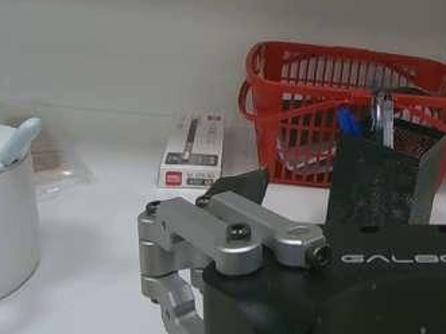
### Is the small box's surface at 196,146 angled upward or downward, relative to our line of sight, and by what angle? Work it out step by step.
Normal (right, down, forward): [0.04, -0.89, -0.45]
Result: up by 65°

